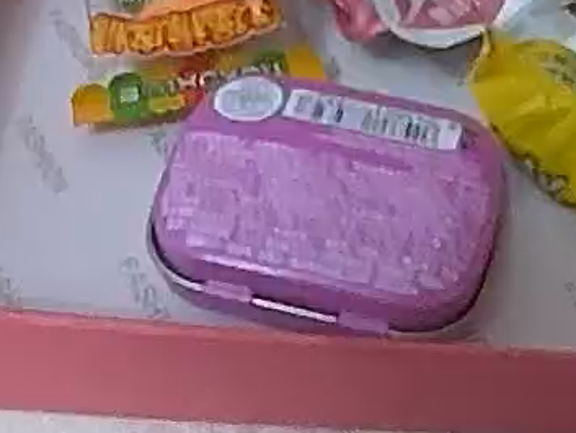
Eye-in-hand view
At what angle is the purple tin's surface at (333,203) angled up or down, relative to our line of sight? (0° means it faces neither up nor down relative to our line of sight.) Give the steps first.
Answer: Normal (right, down, forward): [0.00, -0.59, -0.81]
Result: up by 37 deg
